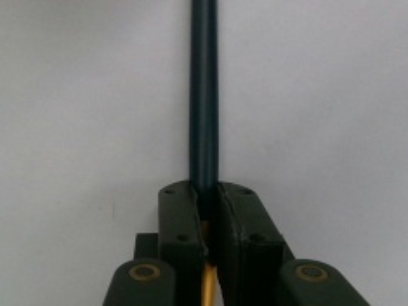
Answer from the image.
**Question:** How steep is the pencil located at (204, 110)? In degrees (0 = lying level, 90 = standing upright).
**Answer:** 0°

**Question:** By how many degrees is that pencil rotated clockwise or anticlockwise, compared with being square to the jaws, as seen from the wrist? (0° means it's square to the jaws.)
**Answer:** 0°

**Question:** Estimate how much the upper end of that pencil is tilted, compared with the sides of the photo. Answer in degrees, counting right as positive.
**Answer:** 1

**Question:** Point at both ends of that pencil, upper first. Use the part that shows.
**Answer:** (205, 0) and (202, 207)

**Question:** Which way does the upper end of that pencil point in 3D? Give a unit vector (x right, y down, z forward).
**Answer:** x=0.01, y=-1.00, z=0.01

